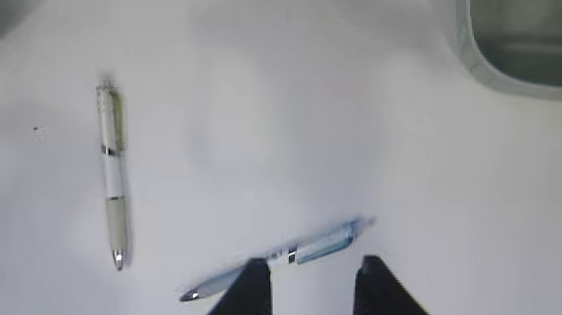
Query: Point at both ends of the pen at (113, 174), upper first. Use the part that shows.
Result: (107, 78) and (120, 270)
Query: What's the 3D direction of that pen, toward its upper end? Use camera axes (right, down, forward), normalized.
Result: [-0.07, -1.00, 0.04]
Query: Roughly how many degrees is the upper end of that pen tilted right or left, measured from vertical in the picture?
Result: 4 degrees left
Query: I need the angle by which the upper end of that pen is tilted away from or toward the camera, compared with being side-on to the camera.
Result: 1 degree away
